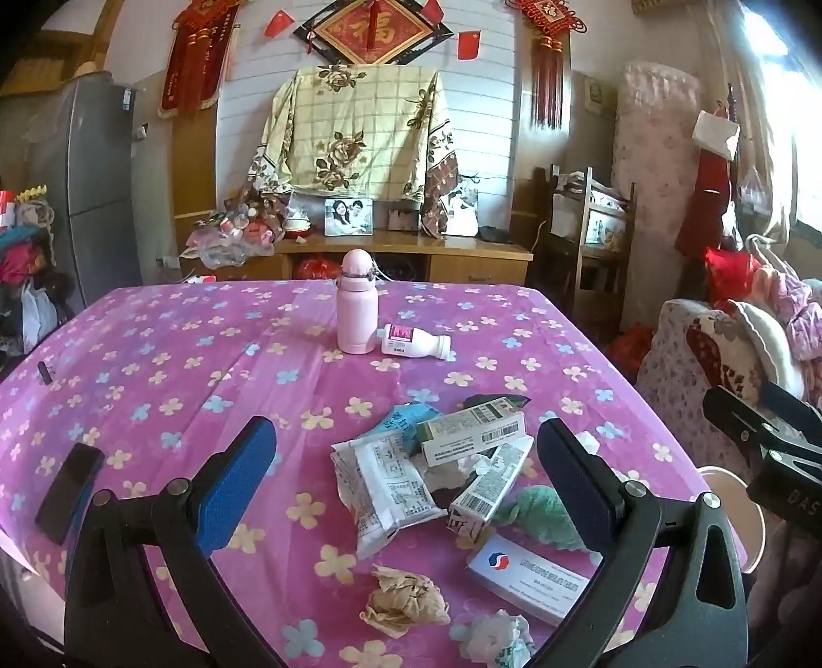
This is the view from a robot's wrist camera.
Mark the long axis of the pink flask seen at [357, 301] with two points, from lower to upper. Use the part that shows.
[358, 353] and [358, 249]

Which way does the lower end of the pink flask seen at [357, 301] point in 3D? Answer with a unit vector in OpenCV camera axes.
(-0.06, 0.92, 0.39)

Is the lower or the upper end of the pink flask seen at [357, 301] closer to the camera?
Upper.

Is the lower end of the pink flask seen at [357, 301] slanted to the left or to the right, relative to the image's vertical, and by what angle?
0 deg.

